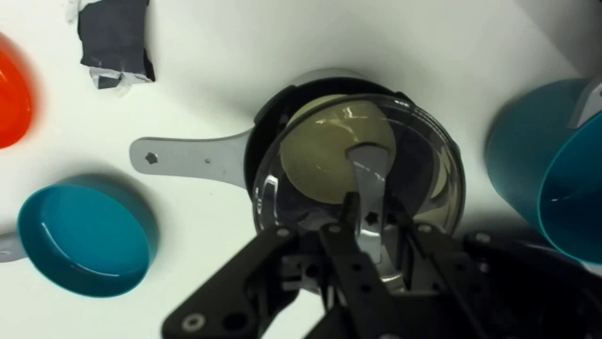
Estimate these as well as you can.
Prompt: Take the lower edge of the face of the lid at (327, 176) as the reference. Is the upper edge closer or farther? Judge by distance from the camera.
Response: Closer.

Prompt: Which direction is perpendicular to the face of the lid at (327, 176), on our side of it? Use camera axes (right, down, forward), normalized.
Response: x=0.02, y=0.28, z=-0.96

